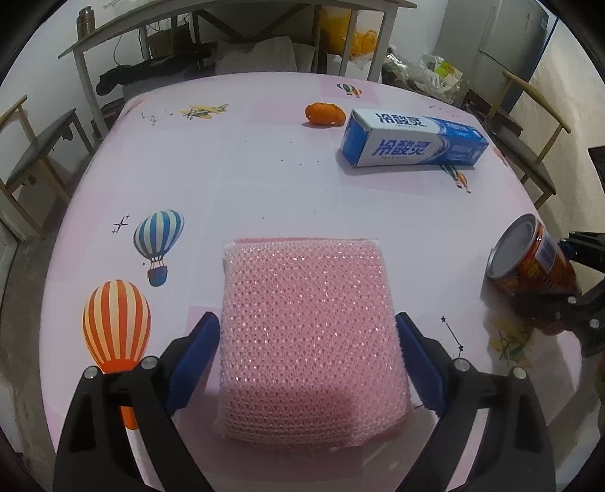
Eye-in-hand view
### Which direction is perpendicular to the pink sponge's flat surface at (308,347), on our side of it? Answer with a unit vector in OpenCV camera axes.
[0.06, -0.57, -0.82]

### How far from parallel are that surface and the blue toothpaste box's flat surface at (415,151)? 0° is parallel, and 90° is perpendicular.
85 degrees

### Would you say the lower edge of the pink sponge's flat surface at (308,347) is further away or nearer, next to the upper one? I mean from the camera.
nearer

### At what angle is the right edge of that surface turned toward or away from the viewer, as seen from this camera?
away by 5 degrees

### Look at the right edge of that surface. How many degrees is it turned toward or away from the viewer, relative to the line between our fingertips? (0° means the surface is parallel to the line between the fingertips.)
away by 3 degrees

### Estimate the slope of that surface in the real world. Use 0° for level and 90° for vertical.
3 degrees

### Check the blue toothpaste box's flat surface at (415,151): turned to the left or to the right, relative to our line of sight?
right

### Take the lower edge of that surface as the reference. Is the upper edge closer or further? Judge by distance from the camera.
closer

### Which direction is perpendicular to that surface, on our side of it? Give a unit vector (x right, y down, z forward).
[0.31, 0.83, -0.46]

